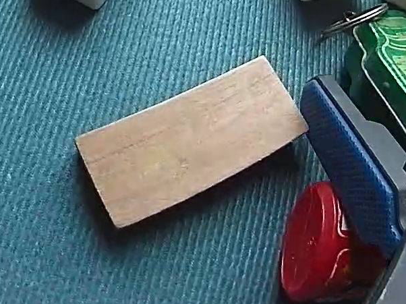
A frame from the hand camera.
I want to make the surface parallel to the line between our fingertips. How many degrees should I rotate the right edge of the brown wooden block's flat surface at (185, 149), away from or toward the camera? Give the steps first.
Normal (right, down, forward): x=0.19, y=-0.16, z=-0.97
Line between the fingertips: x=0.99, y=-0.04, z=0.17
Result: Turn it toward the camera by 2 degrees.
